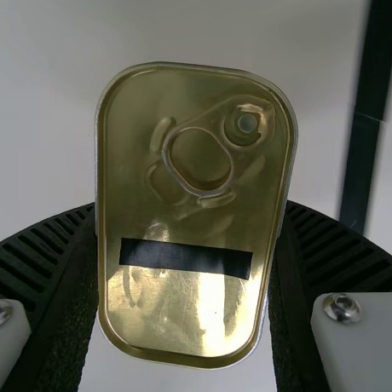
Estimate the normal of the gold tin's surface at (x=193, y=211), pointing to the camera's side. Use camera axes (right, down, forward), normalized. [-0.08, 0.20, -0.98]
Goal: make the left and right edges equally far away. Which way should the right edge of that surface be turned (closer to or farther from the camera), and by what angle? turn it 5 degrees farther from the camera
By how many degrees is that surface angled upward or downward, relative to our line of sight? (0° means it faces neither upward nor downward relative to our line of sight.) 14 degrees down
